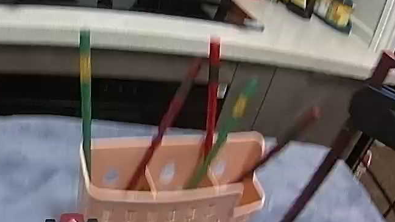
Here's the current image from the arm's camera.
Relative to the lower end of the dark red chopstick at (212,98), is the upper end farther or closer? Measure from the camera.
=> Closer.
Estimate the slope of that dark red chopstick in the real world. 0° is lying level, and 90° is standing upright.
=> 76 degrees.
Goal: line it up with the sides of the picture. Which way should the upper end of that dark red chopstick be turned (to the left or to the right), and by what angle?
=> Turn it 4 degrees left.
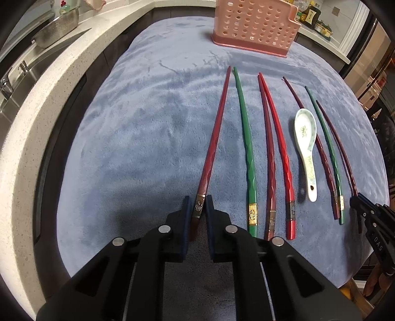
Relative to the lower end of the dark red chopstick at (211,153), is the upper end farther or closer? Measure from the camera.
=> Farther.
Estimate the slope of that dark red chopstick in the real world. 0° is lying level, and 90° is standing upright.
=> 1 degree.
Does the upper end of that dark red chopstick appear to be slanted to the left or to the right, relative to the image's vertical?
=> Right.
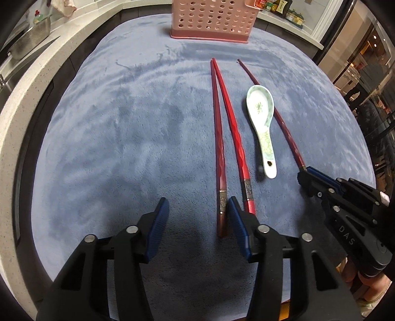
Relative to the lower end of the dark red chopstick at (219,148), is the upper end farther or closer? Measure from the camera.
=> Farther.
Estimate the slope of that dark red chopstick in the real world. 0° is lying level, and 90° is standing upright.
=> 0 degrees.
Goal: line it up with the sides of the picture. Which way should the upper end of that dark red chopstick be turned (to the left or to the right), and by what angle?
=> Turn it 3 degrees right.
